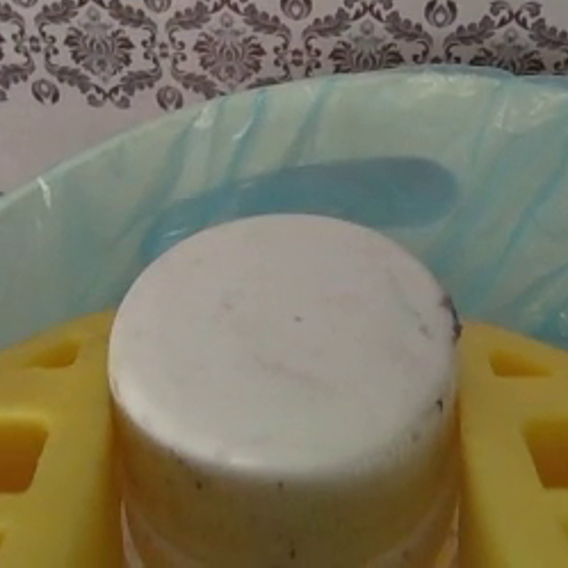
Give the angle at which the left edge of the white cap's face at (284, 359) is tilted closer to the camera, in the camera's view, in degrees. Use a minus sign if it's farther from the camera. -1
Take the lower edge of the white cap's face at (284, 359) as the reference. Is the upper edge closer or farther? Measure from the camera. Farther.
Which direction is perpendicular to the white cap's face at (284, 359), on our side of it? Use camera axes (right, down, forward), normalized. [-0.01, -0.68, -0.73]
